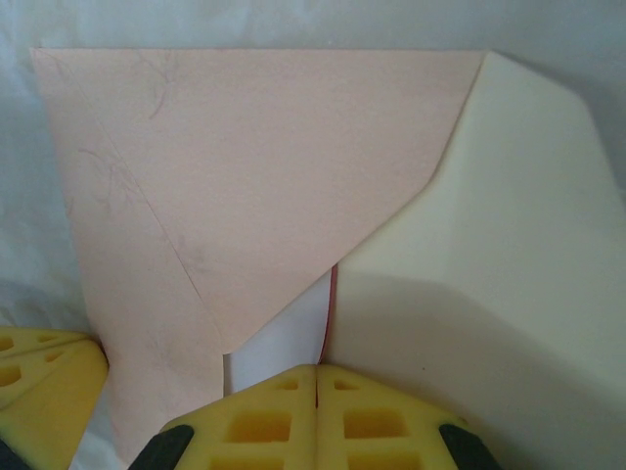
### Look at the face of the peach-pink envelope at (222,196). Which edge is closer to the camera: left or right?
right

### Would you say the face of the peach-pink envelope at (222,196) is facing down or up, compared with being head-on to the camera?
down

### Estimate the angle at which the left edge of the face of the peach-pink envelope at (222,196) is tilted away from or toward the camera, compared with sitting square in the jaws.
27 degrees away

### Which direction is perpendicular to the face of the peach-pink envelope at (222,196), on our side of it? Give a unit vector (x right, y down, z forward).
(-0.45, 0.31, -0.84)

